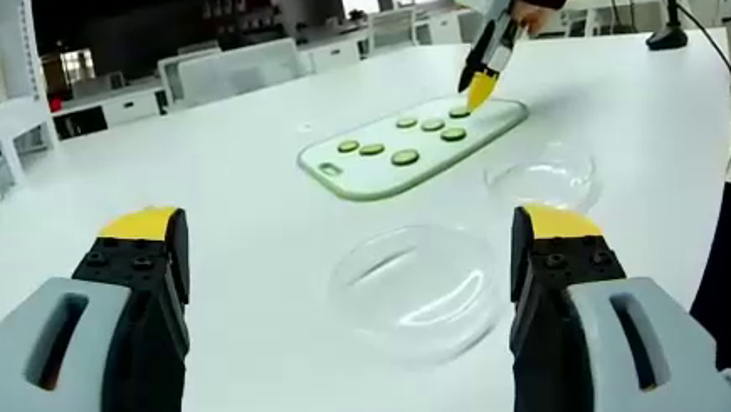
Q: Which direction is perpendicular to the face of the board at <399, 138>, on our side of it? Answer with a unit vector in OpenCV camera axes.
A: x=-0.19, y=-0.84, z=-0.51
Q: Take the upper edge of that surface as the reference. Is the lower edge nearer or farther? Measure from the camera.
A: nearer
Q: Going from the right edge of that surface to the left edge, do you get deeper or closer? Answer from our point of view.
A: deeper
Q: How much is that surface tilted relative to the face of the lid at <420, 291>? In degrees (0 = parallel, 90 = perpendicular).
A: 0 deg
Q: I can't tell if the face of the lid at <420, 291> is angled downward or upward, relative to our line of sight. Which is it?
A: up
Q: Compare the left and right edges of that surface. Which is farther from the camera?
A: left
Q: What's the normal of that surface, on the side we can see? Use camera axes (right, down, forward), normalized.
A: x=-0.19, y=-0.84, z=-0.50
